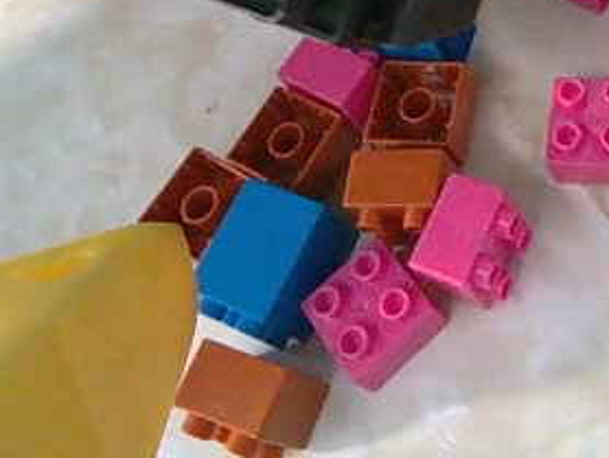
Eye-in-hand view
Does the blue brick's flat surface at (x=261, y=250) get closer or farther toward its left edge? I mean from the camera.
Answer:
Farther.
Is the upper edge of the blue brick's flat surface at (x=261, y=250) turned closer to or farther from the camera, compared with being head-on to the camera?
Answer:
Farther from the camera.
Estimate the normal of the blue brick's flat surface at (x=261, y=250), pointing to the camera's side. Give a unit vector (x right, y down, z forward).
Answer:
(-0.40, -0.32, -0.86)
